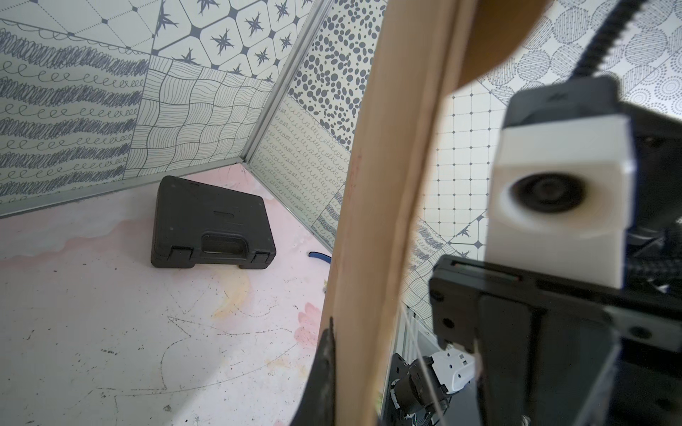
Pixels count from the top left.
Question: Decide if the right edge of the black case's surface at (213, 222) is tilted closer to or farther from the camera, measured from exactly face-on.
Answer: farther

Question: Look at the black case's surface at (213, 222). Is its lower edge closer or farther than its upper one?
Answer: closer

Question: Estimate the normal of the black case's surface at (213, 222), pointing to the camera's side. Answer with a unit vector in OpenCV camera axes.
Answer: x=0.59, y=-0.66, z=-0.46

